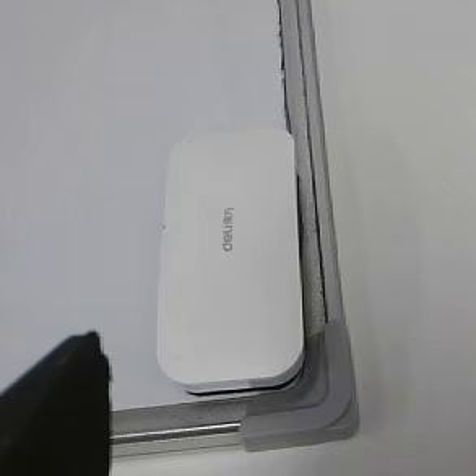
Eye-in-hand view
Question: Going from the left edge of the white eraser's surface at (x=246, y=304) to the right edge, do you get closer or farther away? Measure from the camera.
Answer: closer

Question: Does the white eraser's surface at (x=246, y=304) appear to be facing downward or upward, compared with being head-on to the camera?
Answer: upward

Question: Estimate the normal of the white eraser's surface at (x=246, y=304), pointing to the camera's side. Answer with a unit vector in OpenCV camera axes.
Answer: [-0.18, -0.59, -0.79]

